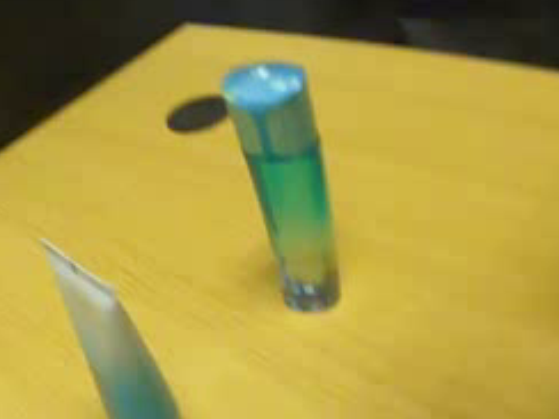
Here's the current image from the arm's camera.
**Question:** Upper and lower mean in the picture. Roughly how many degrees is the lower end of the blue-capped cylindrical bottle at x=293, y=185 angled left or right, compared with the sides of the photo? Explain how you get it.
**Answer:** Ends: lower x=315, y=310; upper x=260, y=62
Result: right by 13°

